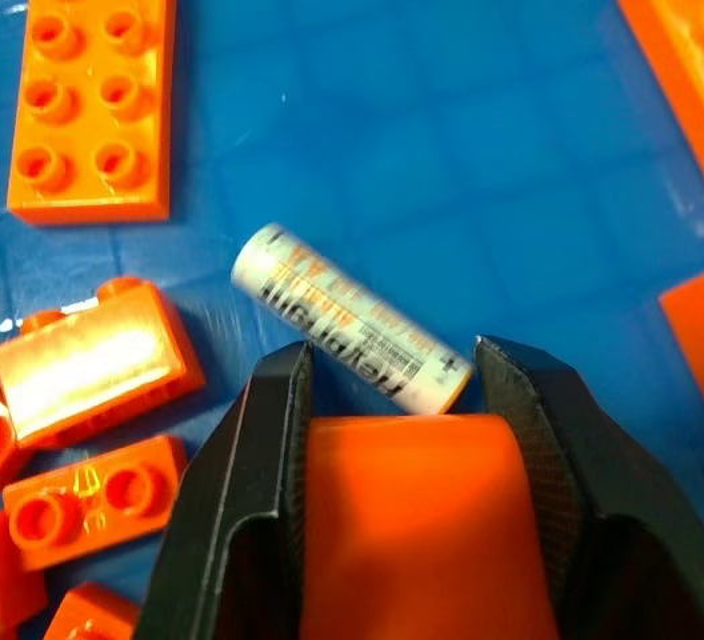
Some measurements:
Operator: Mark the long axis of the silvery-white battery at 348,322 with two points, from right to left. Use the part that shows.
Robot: 454,400 and 245,245
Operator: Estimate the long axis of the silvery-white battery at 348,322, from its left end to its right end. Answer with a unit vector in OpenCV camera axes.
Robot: x=0.80, y=0.59, z=-0.11
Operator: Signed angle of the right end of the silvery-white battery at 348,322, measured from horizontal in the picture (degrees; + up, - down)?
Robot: -36
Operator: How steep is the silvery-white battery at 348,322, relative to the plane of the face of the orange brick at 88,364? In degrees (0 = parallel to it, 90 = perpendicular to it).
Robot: 2 degrees
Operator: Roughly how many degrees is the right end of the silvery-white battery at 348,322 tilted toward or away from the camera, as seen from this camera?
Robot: 7 degrees toward
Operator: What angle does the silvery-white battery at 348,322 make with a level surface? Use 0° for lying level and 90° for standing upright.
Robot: 0 degrees
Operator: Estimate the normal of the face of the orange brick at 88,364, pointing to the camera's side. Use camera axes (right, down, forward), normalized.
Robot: x=0.07, y=-0.21, z=-0.98
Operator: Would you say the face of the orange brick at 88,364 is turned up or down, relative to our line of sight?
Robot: Up
